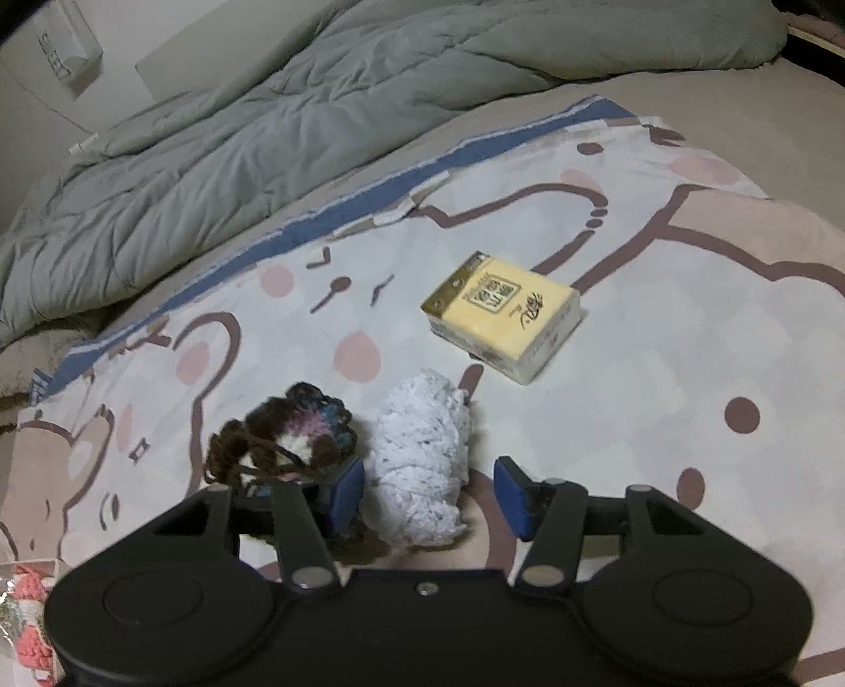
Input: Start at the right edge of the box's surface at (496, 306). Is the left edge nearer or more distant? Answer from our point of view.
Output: More distant
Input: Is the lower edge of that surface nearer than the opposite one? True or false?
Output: True
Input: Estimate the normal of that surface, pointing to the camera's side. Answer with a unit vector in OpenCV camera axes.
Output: x=-0.38, y=-0.57, z=-0.72
